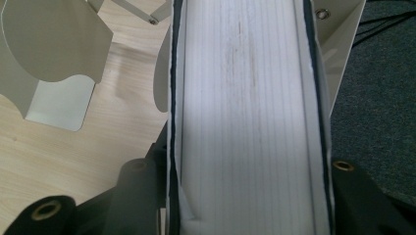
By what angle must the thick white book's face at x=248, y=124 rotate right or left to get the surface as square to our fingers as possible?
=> turn it 6 degrees right
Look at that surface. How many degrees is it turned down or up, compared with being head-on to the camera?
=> 7 degrees up
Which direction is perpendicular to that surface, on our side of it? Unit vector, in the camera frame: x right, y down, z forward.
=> (-0.08, -0.16, -0.98)
